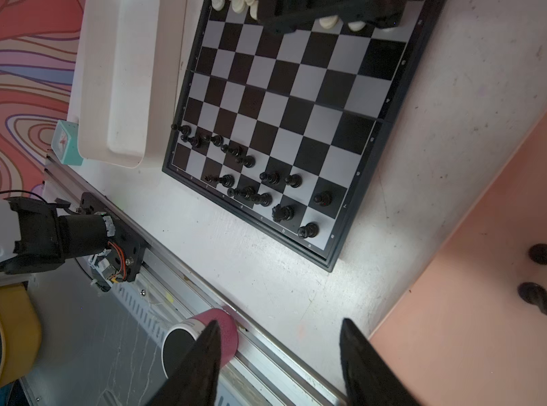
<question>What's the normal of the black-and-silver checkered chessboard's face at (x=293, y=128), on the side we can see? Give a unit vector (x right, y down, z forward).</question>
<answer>(-0.49, 0.01, -0.87)</answer>
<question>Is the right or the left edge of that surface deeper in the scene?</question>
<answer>the left edge</answer>
